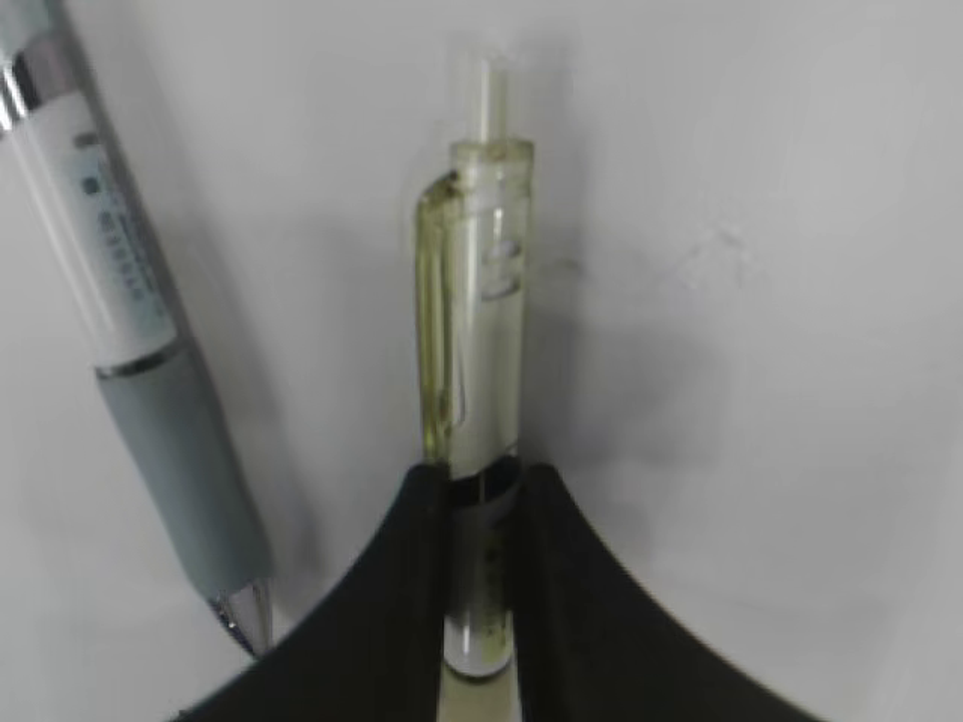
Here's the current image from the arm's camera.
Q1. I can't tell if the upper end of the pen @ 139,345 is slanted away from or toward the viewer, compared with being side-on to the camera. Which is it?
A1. Toward the viewer.

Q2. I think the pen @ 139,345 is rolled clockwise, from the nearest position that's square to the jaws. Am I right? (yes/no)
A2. No.

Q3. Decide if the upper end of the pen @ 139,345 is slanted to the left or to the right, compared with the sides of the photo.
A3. To the left.

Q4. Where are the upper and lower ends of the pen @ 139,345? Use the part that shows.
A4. 1,0 and 264,652

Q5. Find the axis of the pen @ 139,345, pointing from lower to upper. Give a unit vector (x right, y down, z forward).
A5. (-0.23, -0.91, -0.34)

